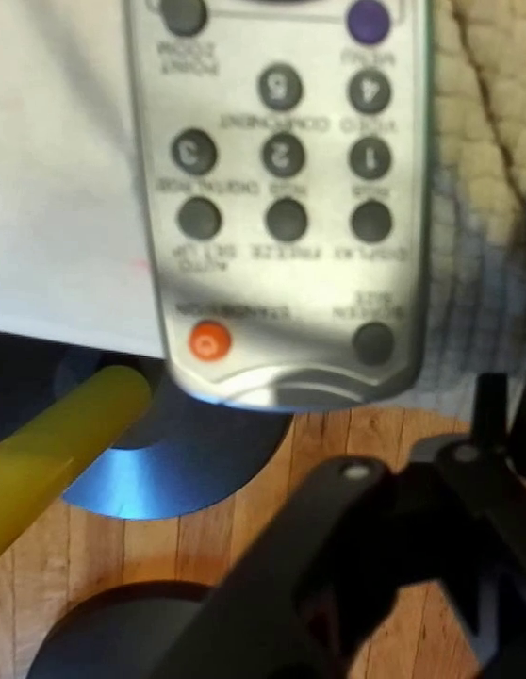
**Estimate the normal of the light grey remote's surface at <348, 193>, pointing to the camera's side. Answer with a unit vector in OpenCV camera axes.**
(-0.19, 0.25, -0.95)

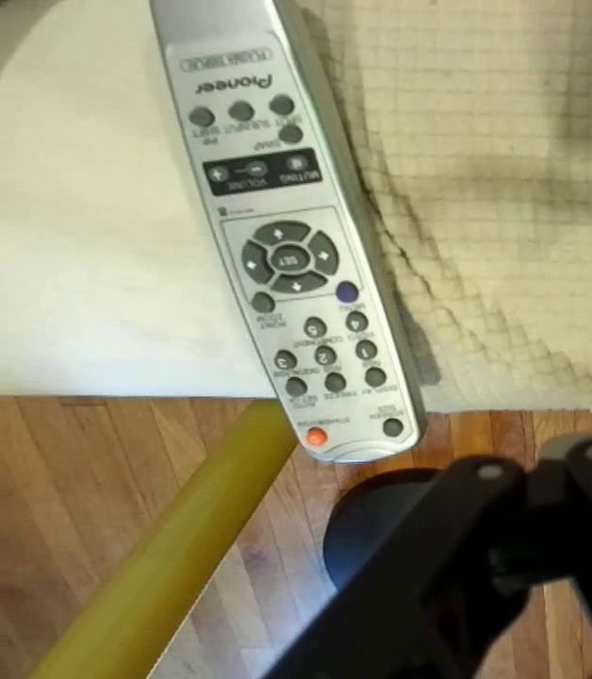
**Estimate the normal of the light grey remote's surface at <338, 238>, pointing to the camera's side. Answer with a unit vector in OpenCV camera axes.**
(-0.33, 0.43, -0.84)

